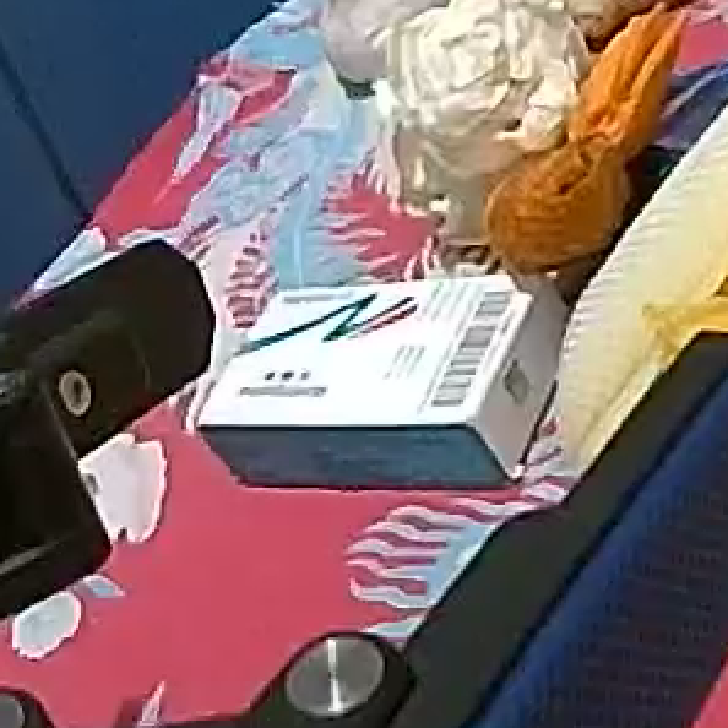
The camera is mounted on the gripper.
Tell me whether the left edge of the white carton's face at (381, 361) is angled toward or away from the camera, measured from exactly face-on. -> away
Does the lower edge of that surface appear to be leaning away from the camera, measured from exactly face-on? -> nope
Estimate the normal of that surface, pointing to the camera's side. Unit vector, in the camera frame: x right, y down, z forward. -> [-0.48, -0.72, -0.50]
